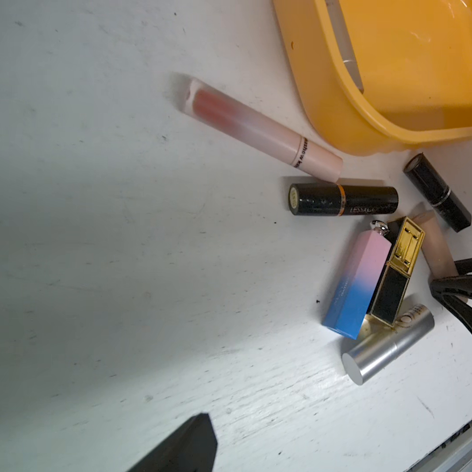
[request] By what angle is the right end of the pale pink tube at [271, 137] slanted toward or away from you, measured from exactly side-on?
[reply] 5 degrees away
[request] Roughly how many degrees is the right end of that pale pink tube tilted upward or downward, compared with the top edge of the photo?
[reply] 28 degrees down
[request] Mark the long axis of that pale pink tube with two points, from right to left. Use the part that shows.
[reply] [340, 173] and [187, 92]
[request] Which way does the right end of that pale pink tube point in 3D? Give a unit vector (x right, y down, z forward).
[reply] [0.94, 0.32, 0.08]
